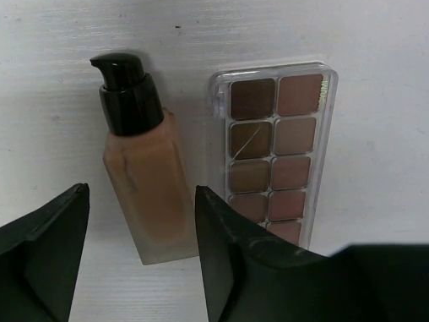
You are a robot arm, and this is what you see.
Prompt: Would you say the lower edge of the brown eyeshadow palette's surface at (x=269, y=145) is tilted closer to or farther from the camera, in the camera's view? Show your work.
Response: Normal (right, down, forward): [0.17, 0.51, -0.85]
Result: Farther from the camera

